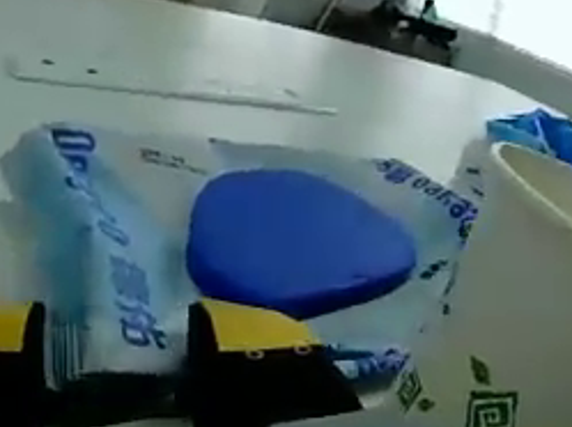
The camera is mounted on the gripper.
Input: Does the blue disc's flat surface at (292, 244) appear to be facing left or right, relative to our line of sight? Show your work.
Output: Normal (right, down, forward): (0.37, -0.77, -0.52)
Result: Right
